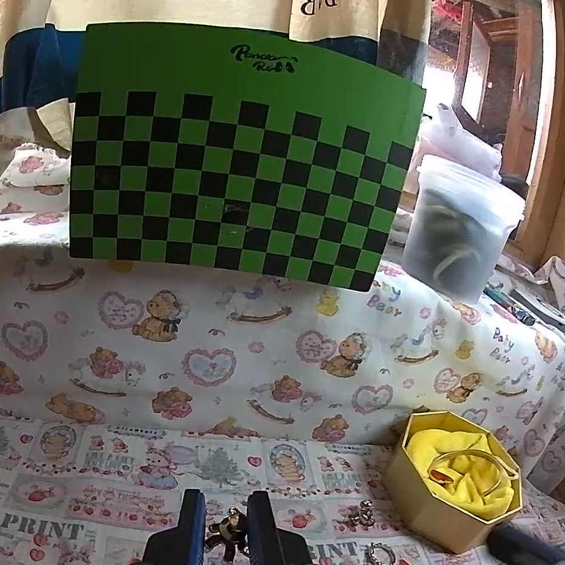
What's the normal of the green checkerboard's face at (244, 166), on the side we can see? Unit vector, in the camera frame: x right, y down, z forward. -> (0.19, 0.40, -0.89)
